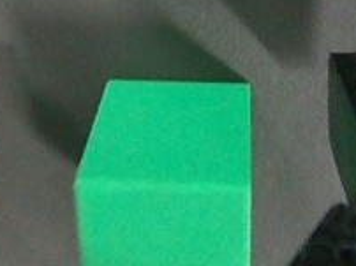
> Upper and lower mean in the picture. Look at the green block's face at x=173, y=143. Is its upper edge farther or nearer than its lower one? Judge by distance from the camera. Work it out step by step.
Normal (right, down, forward): [-0.01, -0.82, -0.58]
Result: Farther.
